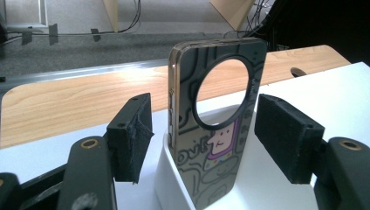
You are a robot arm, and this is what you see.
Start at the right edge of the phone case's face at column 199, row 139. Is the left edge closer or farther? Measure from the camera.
closer
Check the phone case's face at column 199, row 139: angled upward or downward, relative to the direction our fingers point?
down
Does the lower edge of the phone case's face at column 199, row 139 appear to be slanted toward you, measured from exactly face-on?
no
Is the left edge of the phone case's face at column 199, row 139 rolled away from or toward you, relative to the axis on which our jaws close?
toward
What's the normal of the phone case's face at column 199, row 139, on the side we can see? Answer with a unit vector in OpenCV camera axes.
x=0.54, y=0.42, z=-0.73
